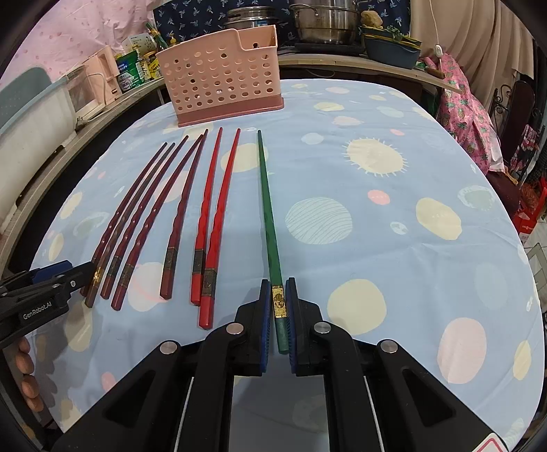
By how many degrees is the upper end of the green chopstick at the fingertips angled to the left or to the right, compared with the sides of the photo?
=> left by 7 deg
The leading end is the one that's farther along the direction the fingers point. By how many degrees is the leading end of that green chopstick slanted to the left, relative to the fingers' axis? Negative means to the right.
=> 8
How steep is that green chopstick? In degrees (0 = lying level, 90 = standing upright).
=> 3 deg
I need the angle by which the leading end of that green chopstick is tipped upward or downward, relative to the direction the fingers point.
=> up by 35 deg
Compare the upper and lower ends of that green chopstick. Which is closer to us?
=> lower
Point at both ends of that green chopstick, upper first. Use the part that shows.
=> column 259, row 130 and column 285, row 354
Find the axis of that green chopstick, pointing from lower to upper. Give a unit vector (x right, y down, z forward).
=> [-0.10, -0.73, 0.67]
